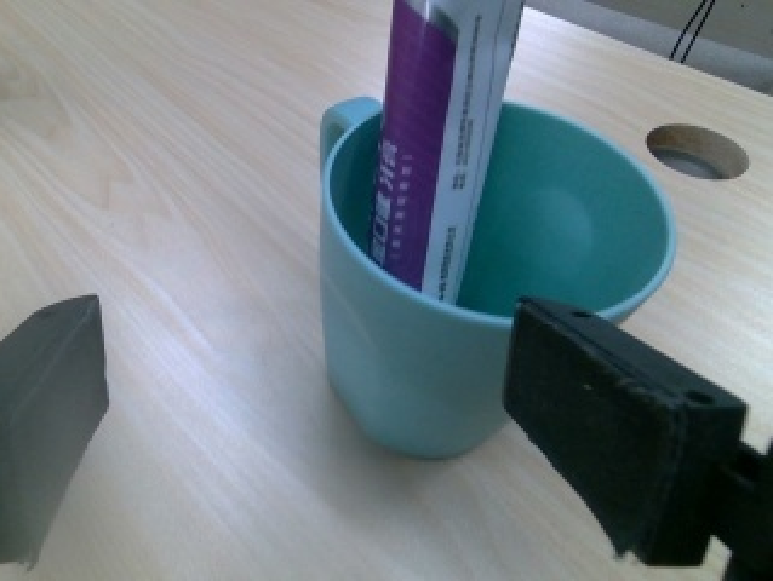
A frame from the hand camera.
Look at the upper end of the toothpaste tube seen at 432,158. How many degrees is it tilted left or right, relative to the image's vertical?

Right by 9 deg

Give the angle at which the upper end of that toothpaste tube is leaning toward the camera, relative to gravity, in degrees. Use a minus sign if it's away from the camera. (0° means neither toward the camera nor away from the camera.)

-28

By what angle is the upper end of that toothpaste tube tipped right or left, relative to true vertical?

Left by 6 deg

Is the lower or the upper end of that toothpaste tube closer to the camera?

Upper

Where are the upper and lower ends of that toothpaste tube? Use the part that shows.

458,0 and 410,296

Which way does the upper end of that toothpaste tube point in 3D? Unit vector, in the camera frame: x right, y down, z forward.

(0.13, -0.91, -0.38)

